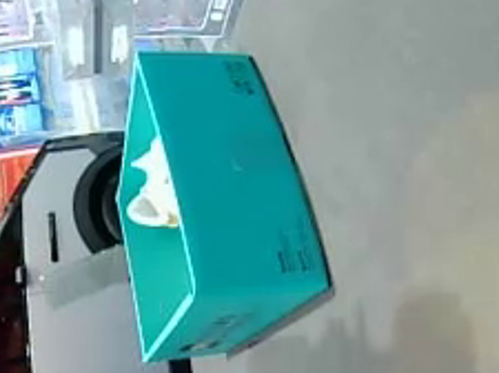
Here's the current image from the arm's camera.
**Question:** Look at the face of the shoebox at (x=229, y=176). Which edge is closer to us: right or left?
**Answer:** The left edge

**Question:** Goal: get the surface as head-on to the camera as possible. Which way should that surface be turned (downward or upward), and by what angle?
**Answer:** Turn it 34 degrees downward

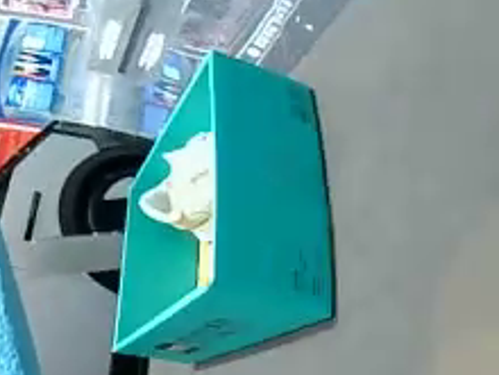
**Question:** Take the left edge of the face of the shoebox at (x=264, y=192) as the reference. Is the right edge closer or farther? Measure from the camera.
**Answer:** Farther

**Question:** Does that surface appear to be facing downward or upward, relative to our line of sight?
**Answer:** Upward

